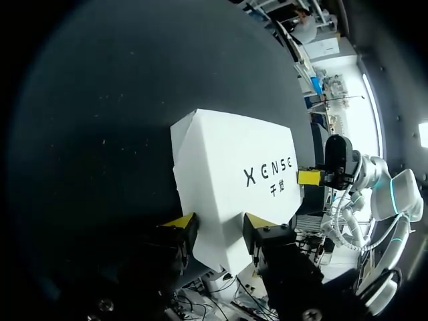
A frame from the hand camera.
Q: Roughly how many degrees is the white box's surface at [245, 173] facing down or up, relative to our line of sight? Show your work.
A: Normal (right, down, forward): (0.63, -0.11, -0.77)
Result: up by 4 degrees
